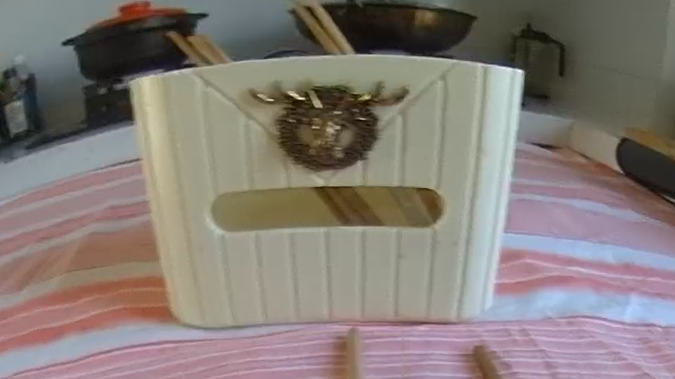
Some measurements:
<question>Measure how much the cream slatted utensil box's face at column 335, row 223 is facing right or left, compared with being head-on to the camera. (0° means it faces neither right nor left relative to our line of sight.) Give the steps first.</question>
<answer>Normal (right, down, forward): [-0.01, 0.27, -0.96]
Result: left by 1°</answer>
